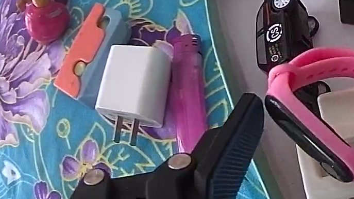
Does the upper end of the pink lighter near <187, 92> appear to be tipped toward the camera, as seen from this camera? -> No
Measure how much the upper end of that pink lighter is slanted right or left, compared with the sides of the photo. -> Left by 2 deg
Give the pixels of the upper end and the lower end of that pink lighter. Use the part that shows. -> <187, 33> and <190, 152>
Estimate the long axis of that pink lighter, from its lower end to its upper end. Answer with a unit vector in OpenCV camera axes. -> (0.01, -0.94, 0.35)
